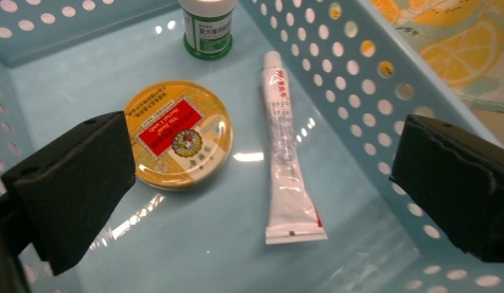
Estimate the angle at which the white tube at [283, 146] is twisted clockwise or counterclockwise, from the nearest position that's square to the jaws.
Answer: 5° counterclockwise
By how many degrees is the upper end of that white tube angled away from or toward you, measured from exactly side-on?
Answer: 20° away from me
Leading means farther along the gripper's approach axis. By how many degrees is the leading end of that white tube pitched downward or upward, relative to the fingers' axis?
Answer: 54° upward
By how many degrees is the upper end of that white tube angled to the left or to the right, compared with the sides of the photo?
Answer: 7° to the left
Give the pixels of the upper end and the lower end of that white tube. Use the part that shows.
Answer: [270, 51] and [295, 242]
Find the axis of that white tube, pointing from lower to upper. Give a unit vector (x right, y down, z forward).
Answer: (-0.08, -0.94, 0.32)
